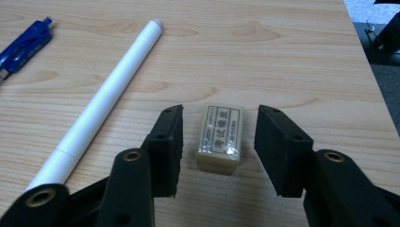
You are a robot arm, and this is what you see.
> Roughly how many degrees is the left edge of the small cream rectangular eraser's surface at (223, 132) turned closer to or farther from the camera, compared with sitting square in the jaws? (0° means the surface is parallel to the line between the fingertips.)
2° farther.
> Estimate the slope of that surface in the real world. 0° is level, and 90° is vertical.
2°.
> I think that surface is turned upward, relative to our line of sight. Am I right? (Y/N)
Y
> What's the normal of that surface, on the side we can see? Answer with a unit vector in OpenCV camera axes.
[-0.03, -0.55, -0.83]
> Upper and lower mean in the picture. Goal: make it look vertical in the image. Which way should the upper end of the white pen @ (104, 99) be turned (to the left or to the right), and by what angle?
Turn it 35° left.
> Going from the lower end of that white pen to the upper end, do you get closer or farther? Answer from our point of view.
Farther.
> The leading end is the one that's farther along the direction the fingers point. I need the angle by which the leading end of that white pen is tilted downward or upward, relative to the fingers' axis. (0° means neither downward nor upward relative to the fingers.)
40° up.
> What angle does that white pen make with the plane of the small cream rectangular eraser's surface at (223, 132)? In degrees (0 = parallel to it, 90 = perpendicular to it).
1°.
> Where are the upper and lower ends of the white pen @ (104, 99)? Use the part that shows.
(160, 19) and (38, 194)
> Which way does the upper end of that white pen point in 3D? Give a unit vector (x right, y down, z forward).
[0.31, -0.81, 0.50]
